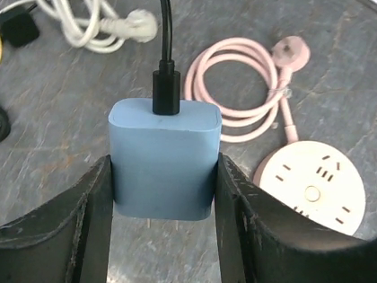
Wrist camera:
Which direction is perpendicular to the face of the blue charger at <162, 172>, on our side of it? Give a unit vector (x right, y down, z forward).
x=0.00, y=0.48, z=-0.88
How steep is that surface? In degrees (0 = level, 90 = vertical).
40°
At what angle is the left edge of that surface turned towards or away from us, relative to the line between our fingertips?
away by 3°
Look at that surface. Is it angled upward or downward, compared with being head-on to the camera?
down
